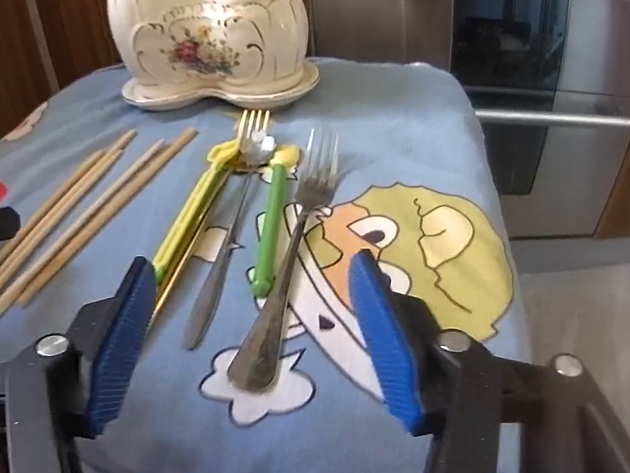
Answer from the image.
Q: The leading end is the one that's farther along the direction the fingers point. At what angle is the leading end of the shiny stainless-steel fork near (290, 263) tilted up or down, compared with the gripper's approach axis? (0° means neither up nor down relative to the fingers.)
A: Up by 20°
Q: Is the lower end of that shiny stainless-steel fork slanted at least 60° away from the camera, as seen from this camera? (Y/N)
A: N
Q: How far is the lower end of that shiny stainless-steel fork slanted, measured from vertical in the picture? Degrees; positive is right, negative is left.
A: -19
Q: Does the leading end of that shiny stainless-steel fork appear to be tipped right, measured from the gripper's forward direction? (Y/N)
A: Y
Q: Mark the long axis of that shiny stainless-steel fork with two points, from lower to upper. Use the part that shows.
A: (243, 390) and (332, 133)
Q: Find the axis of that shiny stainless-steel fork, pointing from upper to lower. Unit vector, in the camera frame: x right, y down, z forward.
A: [-0.20, 0.67, -0.71]
